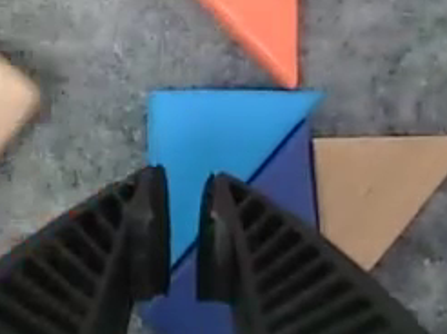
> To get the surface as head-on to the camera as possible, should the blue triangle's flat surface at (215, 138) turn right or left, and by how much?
turn it 10 degrees left
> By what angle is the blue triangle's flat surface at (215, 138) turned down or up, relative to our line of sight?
3 degrees up
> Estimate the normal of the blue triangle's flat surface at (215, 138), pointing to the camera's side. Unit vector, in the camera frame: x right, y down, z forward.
[0.19, -0.01, -0.98]
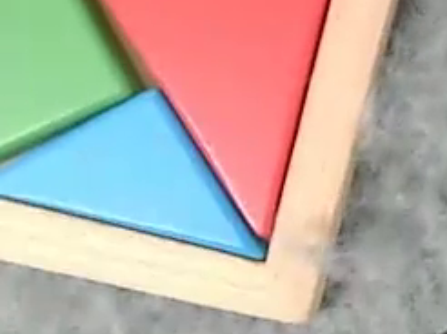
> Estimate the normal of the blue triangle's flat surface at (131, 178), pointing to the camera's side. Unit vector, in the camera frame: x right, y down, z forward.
[-0.30, 0.06, -0.95]
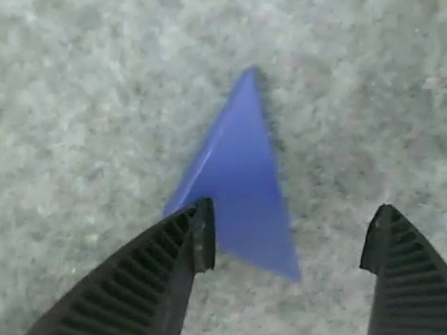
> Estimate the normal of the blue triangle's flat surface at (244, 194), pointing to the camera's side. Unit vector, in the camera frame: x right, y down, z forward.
[0.07, 0.41, -0.91]
